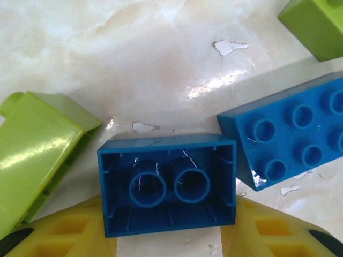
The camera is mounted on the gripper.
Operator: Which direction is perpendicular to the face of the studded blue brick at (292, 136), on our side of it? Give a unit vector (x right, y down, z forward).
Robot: [0.12, 0.08, -0.99]
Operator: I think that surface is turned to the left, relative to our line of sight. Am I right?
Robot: Nope
